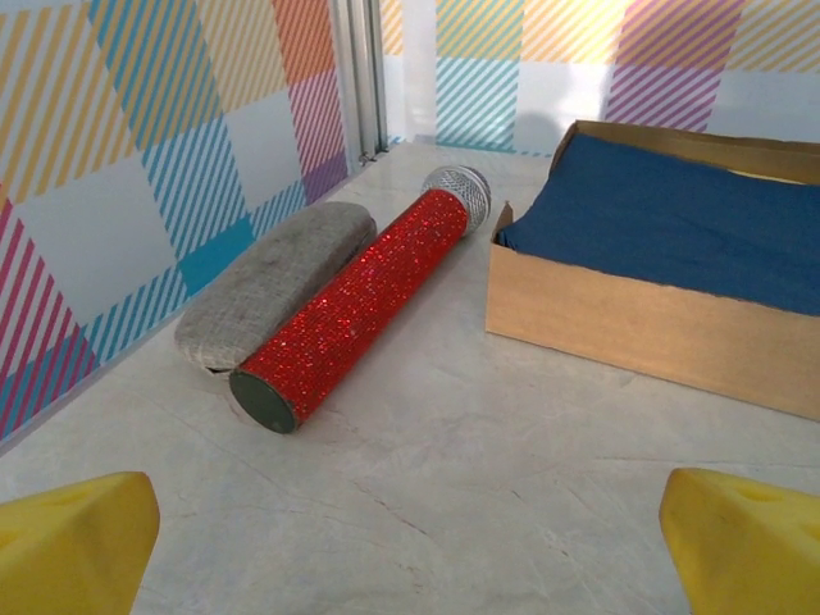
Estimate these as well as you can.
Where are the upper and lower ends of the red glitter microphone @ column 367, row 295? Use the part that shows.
column 481, row 175 and column 252, row 417
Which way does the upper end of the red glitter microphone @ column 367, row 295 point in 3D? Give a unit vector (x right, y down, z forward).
(0.48, -0.58, 0.66)
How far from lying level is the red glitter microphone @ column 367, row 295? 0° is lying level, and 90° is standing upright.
2°
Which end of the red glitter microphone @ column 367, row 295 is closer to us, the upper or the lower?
Lower
